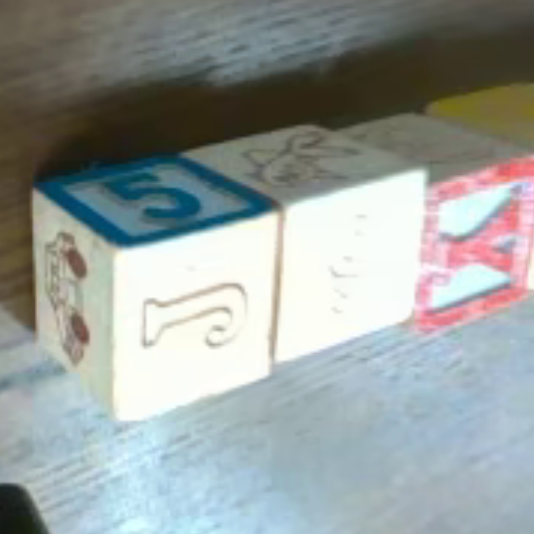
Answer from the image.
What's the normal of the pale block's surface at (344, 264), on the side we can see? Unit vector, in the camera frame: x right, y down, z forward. [0.63, 0.39, -0.67]
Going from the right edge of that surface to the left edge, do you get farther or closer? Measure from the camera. Closer.
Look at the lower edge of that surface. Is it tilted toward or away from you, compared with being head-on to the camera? Away.
